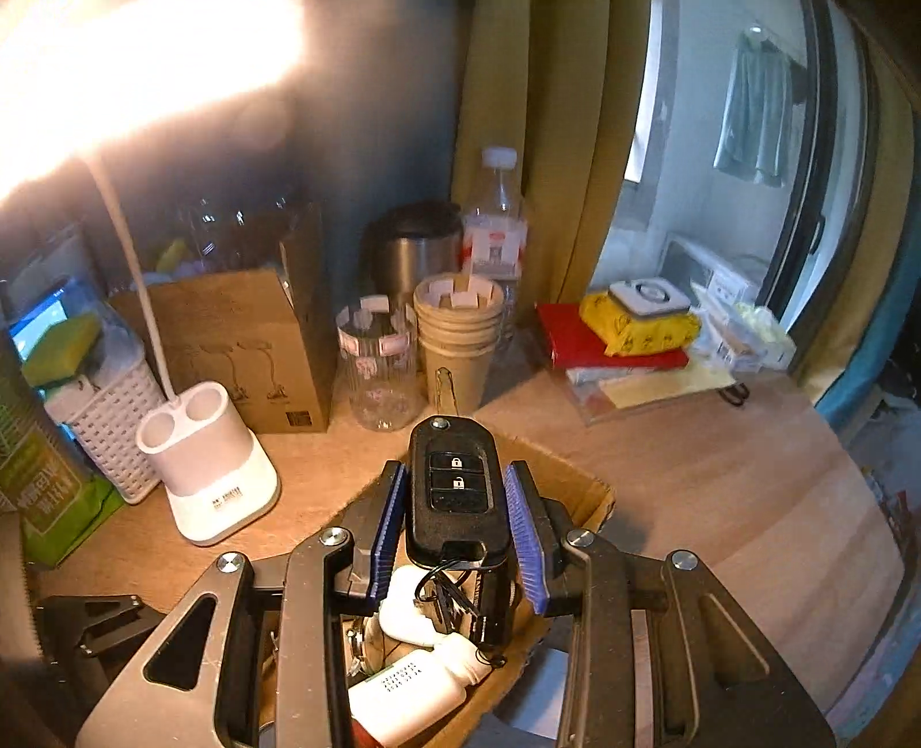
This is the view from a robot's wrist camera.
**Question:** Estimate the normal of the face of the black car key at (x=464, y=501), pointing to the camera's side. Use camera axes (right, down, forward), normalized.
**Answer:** (0.12, -0.80, -0.58)

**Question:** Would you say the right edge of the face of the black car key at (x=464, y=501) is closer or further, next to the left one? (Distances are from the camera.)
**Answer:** Further

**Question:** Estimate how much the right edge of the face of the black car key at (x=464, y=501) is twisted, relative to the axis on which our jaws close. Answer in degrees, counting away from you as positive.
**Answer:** 6

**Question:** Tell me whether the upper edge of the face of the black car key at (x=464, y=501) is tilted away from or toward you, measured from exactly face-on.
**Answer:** Away

